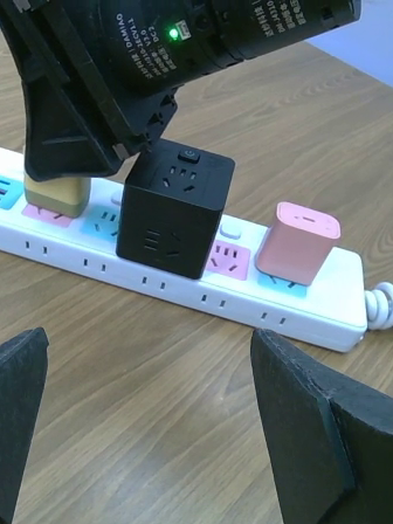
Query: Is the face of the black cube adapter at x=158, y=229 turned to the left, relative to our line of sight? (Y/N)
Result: Y
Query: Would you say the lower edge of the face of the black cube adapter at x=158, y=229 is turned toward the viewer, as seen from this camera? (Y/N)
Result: N
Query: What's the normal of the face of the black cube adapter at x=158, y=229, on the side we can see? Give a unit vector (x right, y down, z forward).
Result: [-0.16, 0.66, -0.73]
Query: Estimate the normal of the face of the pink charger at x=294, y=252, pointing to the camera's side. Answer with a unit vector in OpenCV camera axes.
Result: [-0.19, 0.63, -0.76]
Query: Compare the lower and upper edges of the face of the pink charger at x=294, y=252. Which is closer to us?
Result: upper
